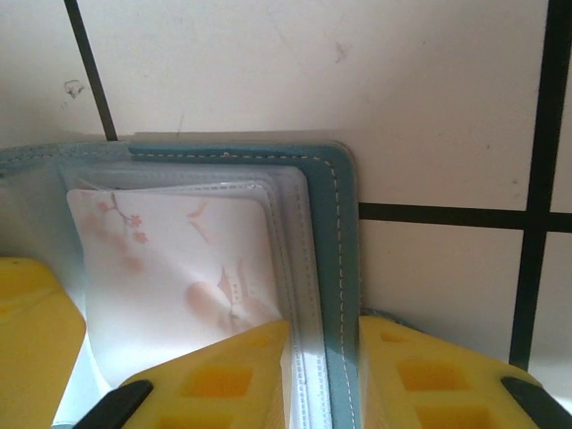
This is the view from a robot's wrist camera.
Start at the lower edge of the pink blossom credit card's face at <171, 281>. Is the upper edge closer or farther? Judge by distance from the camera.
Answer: closer
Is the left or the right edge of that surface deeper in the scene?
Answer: the left edge
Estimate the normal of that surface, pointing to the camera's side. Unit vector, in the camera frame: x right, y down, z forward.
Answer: (-0.36, 0.37, -0.86)
